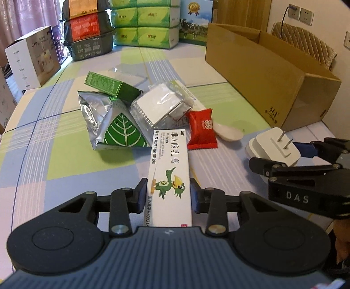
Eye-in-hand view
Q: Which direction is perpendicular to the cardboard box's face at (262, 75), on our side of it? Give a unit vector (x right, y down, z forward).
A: [-0.96, 0.24, -0.17]
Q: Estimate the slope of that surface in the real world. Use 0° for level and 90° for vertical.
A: 87 degrees.
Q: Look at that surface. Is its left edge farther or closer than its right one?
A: Farther.
